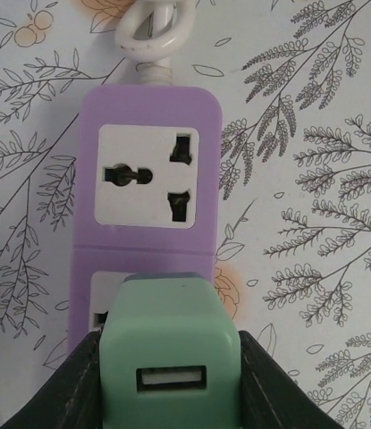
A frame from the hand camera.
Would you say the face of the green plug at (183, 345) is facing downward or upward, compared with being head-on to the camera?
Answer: Downward.
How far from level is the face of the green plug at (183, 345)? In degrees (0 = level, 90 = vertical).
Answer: 9°.
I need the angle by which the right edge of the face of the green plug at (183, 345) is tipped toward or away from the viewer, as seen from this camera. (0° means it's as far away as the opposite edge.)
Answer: Away from the viewer by 5°.
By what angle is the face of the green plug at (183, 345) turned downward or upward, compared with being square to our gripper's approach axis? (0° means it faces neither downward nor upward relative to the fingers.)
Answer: Upward by 18°.
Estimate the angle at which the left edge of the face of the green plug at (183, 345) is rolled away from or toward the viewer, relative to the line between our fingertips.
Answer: Toward the viewer by 2°.
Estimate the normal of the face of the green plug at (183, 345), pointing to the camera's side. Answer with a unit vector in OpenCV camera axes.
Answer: [0.08, 0.13, -0.99]
